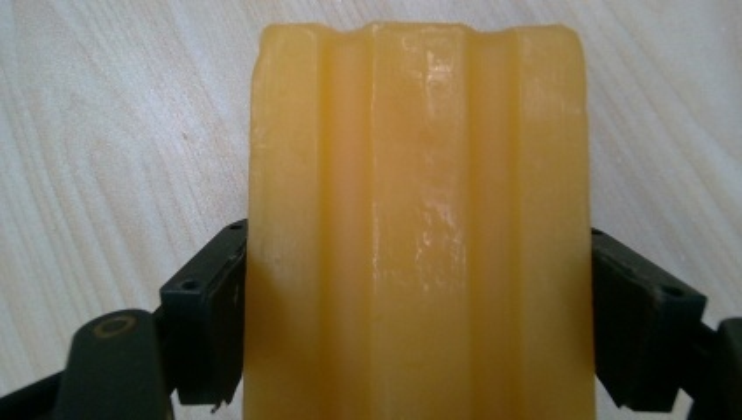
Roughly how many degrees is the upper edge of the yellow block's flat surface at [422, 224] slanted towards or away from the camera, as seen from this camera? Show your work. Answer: Normal (right, down, forward): x=-0.02, y=-0.06, z=-1.00
Result: Away from the camera by 1 degree.
